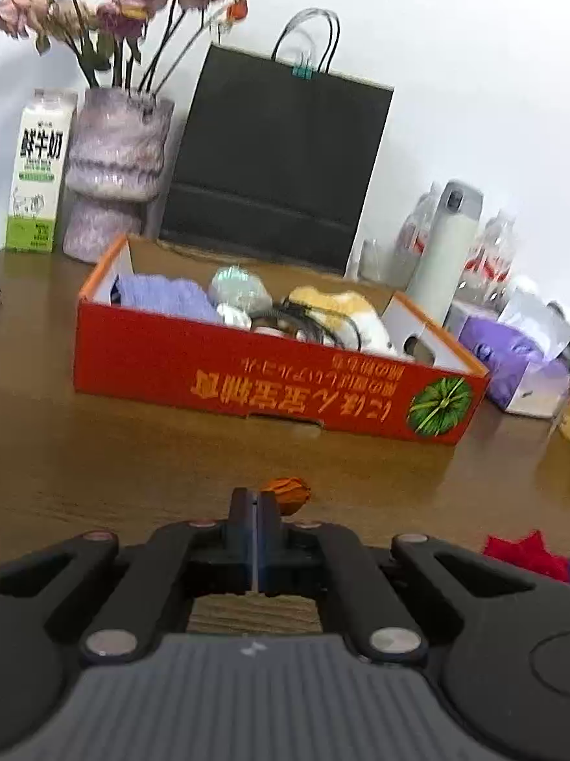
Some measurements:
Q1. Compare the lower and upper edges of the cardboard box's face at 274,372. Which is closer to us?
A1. Upper.

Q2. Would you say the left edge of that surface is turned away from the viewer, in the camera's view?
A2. No.

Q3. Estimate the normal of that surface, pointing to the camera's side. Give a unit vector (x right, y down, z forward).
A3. (0.15, 0.51, -0.85)

